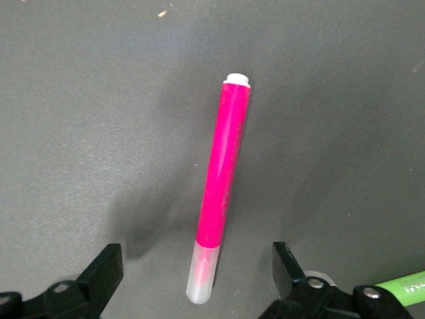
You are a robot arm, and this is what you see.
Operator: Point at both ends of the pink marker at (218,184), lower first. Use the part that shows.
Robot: (195,303) and (239,74)
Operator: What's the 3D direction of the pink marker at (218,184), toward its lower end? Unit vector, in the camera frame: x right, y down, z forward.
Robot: x=-0.18, y=0.98, z=0.12
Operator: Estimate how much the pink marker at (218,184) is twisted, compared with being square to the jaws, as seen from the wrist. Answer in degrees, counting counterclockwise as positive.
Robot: -12
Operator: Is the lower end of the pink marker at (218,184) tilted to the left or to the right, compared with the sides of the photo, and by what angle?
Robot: 11° left
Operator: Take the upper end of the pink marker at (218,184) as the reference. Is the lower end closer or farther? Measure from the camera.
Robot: Farther
